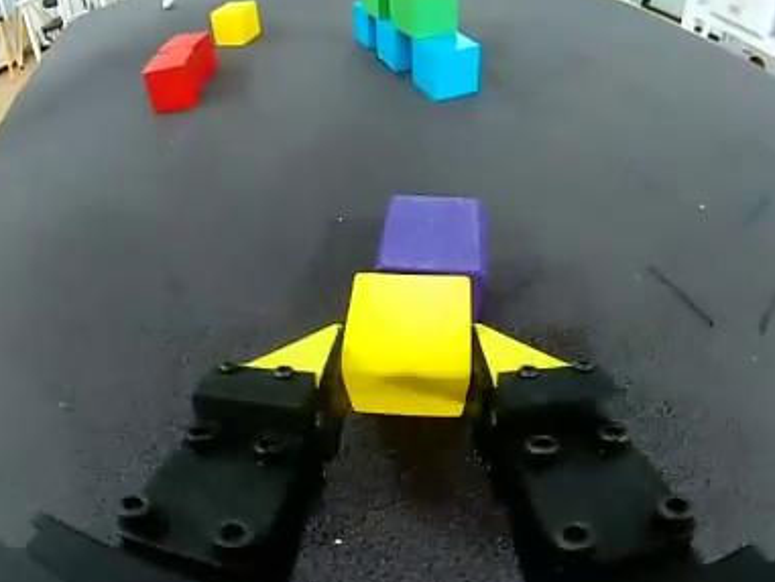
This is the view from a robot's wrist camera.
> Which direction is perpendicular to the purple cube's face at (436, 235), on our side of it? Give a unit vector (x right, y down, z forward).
[-0.05, -0.57, -0.82]
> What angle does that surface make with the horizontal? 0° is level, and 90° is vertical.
1 degree
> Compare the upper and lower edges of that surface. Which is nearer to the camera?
the lower edge
